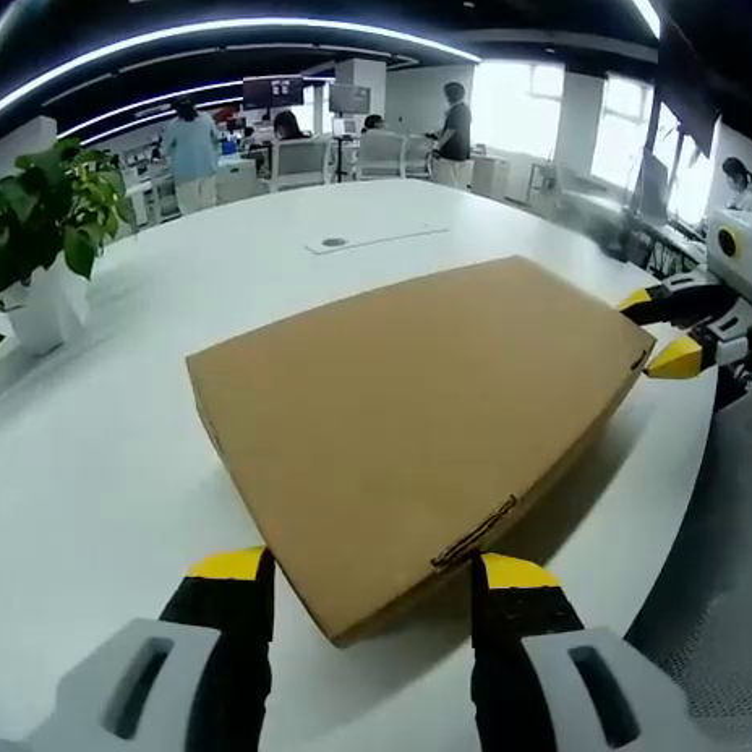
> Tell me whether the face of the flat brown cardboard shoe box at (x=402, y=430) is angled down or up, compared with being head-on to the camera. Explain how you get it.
Normal (right, down, forward): (0.03, -0.73, -0.68)
Result: Up
